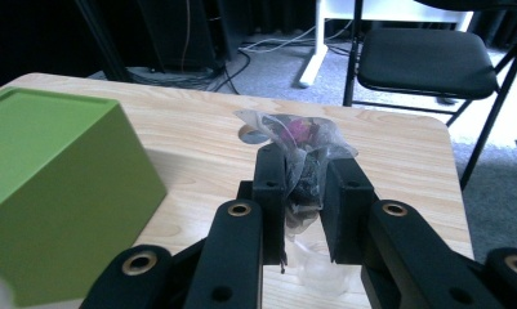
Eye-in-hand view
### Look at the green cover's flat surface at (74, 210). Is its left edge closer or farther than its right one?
Closer

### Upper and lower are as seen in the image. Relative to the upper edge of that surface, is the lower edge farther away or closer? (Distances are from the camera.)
Farther away

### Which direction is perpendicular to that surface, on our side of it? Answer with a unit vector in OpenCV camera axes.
x=0.95, y=0.14, z=-0.29

